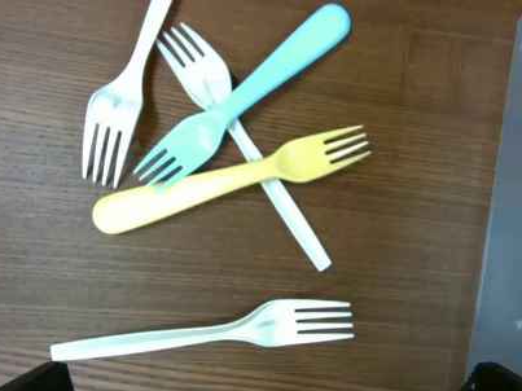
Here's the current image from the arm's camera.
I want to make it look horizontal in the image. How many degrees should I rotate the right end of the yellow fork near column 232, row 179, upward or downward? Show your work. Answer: Ends: right column 367, row 140; left column 93, row 220
Result: Turn it downward by 16 degrees.
